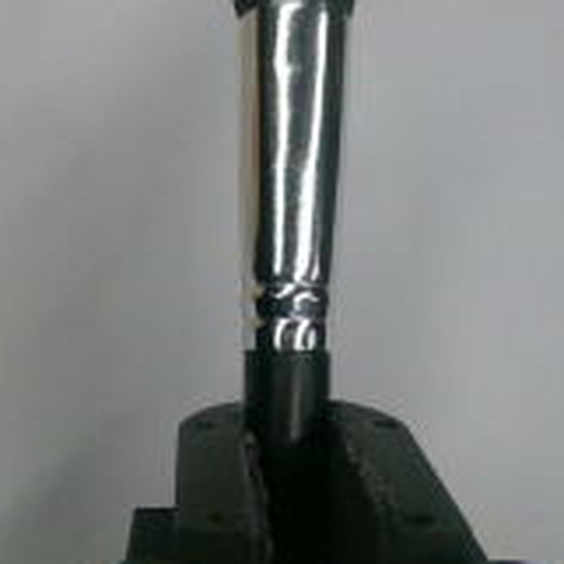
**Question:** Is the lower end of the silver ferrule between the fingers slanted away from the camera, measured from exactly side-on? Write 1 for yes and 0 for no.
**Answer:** 0

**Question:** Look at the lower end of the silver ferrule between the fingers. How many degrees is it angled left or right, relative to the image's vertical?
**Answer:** 2 deg left

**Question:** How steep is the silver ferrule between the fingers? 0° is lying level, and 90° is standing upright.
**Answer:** 19 deg

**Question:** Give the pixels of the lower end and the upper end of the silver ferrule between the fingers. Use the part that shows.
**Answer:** 284,349 and 296,1

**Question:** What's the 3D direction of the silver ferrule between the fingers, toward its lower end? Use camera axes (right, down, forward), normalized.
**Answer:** [-0.03, 1.00, -0.08]

